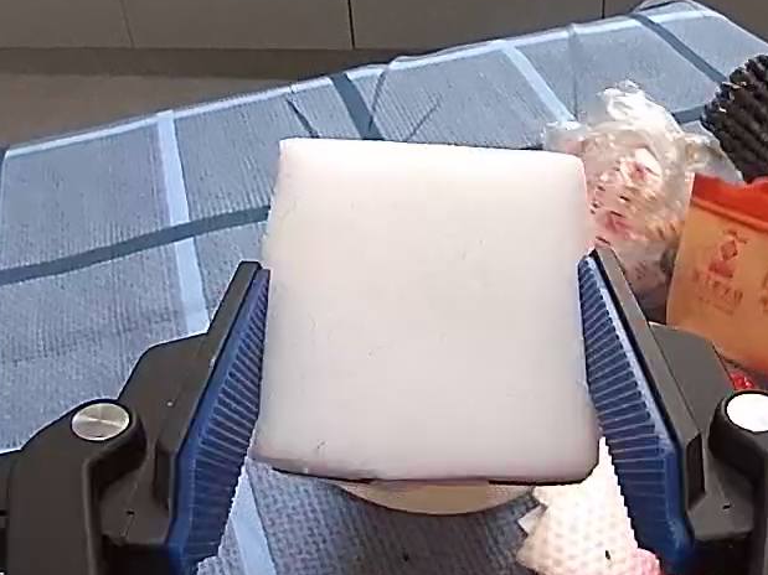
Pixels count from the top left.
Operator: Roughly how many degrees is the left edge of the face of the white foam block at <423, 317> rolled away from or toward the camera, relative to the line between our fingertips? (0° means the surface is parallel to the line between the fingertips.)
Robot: 1° toward the camera
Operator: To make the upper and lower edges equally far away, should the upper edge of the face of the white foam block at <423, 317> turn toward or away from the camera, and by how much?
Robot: turn it 17° toward the camera
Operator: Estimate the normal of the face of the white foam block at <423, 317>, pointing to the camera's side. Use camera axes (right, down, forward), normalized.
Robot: x=-0.01, y=-0.33, z=-0.95
